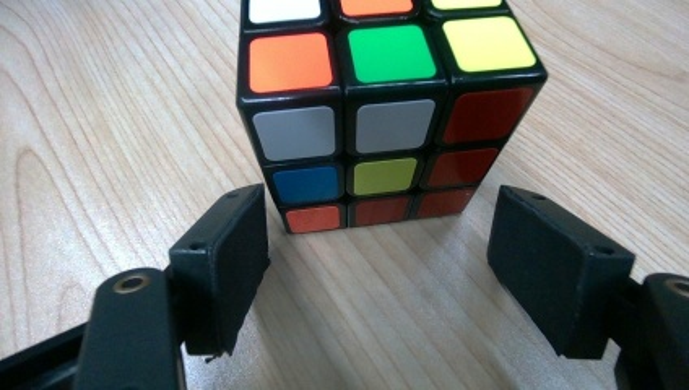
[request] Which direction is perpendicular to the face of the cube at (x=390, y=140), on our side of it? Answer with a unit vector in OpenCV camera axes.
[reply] [0.11, 0.86, -0.50]
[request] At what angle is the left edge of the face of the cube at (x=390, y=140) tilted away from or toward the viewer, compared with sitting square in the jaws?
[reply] Toward the viewer by 7°
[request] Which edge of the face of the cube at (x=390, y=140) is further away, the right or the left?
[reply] The right edge
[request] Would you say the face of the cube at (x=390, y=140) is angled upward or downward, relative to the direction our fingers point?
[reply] Downward
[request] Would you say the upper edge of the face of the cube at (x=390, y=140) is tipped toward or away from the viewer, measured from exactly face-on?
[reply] Toward the viewer
